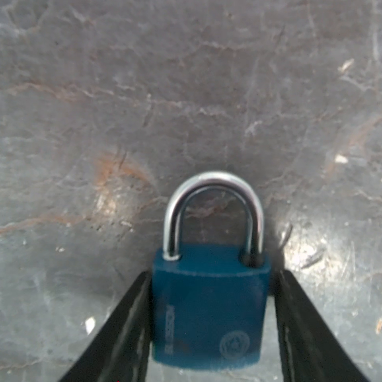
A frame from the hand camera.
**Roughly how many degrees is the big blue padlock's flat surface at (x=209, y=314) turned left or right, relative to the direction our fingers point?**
4 deg right

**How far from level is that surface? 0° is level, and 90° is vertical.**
7 deg

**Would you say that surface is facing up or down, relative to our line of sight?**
down

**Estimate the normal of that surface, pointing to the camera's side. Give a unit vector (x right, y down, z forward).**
x=-0.01, y=0.30, z=-0.95

